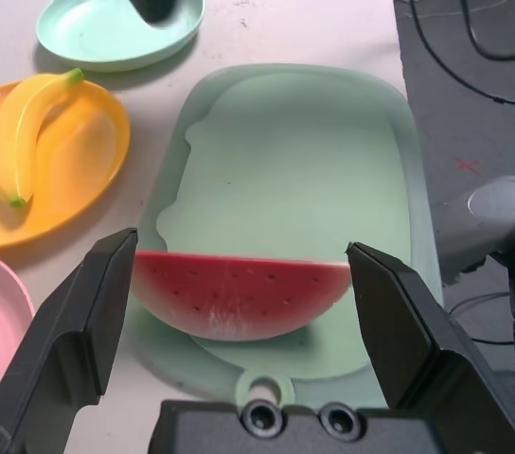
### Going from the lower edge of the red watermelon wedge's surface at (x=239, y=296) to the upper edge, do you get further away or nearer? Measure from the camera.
Nearer.

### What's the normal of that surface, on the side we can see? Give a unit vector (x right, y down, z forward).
[0.02, 0.56, -0.83]

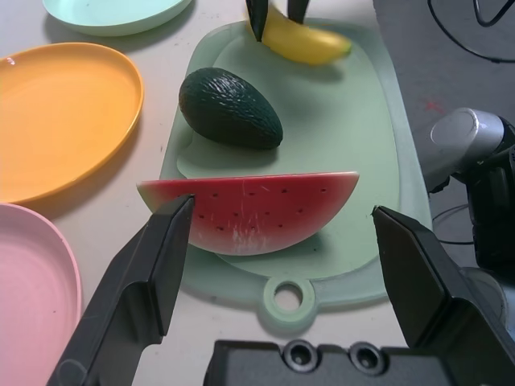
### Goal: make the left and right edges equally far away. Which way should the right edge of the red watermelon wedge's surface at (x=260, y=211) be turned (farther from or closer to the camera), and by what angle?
Turn it 5° closer to the camera.

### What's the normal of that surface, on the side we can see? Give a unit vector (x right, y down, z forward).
[0.07, 0.57, -0.82]

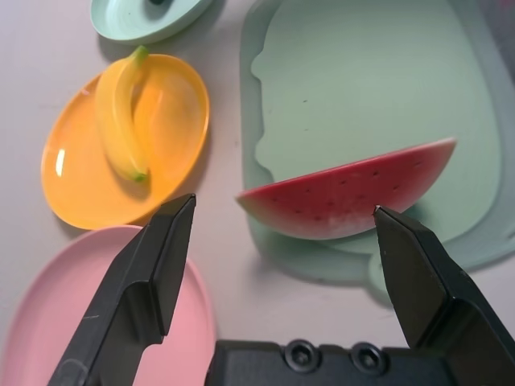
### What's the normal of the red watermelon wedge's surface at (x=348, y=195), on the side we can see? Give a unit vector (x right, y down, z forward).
[0.03, 0.67, -0.74]

